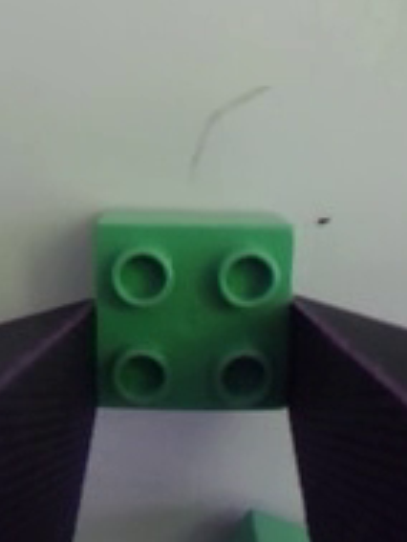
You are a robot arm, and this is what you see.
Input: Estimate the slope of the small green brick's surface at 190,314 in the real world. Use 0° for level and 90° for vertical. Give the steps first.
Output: Normal (right, down, forward): x=0.05, y=0.26, z=-0.96
Up: x=0.03, y=0.19, z=-0.98
Result: 4°
